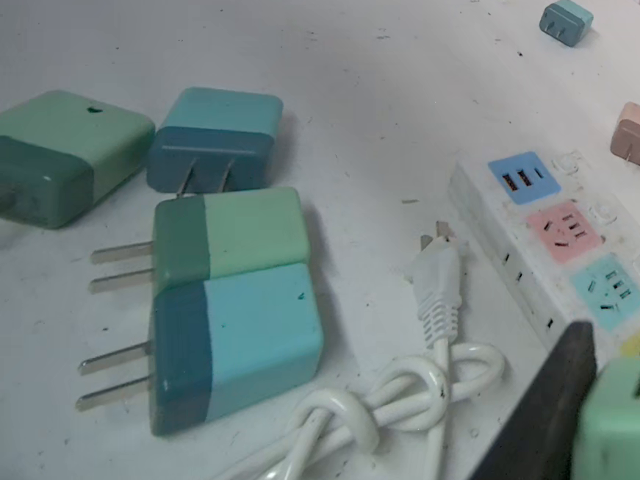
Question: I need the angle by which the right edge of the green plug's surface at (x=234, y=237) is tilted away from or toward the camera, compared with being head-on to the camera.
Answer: 5 degrees away from the camera

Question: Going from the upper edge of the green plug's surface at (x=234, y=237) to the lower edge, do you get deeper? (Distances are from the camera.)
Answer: no

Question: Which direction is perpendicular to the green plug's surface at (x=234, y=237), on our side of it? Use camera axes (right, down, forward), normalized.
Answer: (0.12, -0.65, -0.75)

